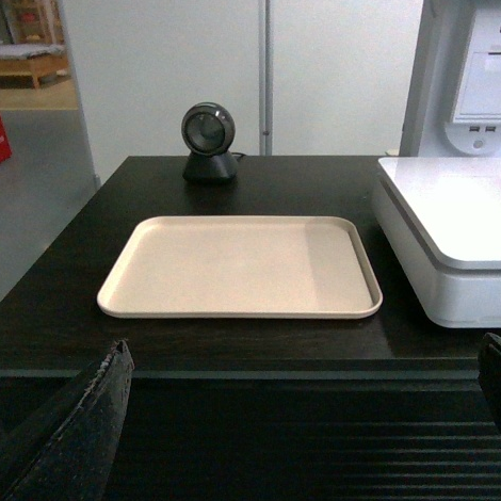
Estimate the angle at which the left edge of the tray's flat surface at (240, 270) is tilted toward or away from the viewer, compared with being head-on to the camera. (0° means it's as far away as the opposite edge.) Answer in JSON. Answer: {"direction": "away", "degrees": 4}
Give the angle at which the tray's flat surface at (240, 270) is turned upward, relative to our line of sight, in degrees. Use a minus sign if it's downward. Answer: 57
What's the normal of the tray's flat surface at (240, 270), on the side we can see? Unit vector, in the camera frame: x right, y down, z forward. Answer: [-0.03, -0.86, -0.51]
